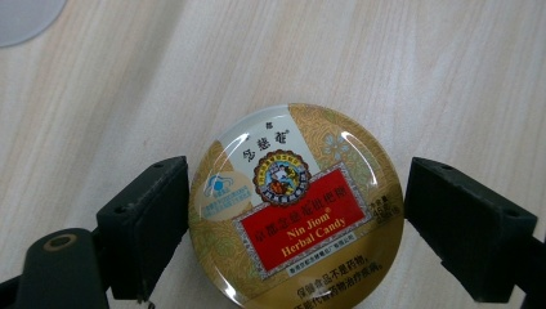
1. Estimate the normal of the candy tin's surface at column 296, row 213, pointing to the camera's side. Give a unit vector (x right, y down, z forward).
[0.05, -0.09, -0.99]
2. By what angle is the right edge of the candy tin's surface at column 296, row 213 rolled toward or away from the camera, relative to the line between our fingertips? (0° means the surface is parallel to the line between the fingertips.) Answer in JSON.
{"direction": "away", "degrees": 3}
